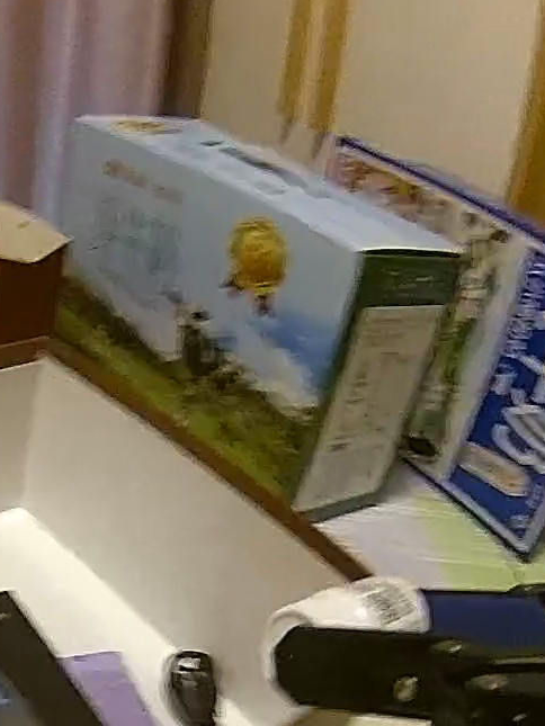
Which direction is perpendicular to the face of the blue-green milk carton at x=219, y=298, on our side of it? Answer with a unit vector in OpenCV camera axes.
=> [-0.66, 0.11, -0.74]
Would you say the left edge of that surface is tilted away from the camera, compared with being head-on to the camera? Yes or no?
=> yes
